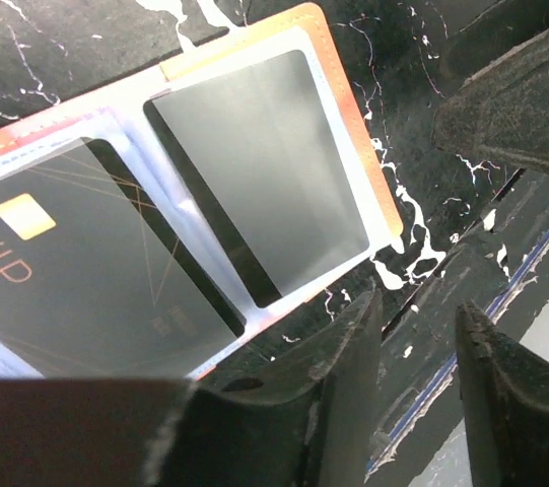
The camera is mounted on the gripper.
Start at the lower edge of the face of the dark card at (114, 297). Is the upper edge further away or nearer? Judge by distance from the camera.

nearer

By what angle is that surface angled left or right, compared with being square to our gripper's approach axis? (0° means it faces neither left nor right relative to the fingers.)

right by 42°

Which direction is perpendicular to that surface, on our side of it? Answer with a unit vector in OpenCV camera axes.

x=0.38, y=0.33, z=-0.87

